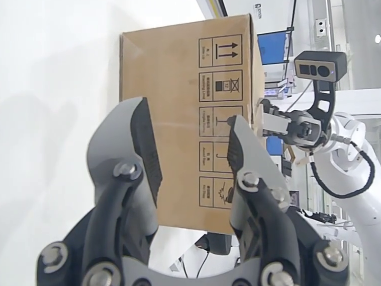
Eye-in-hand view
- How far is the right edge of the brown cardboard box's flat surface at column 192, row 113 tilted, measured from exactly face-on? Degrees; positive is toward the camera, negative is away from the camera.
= 20
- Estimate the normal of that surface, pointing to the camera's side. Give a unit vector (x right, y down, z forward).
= (-0.35, 0.07, -0.94)
